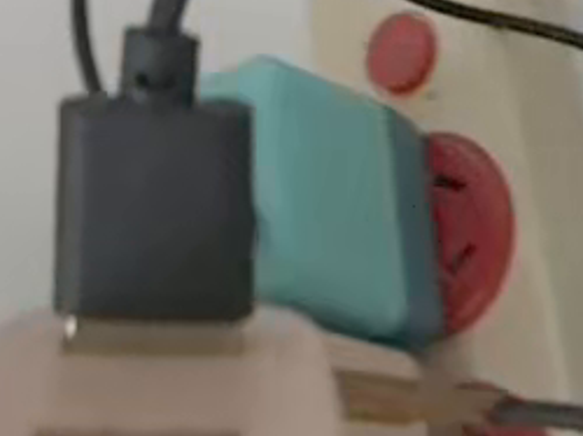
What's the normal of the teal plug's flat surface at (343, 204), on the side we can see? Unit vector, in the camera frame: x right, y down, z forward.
[0.76, -0.31, -0.57]
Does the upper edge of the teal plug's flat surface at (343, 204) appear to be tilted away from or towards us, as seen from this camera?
away
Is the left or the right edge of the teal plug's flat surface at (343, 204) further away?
right
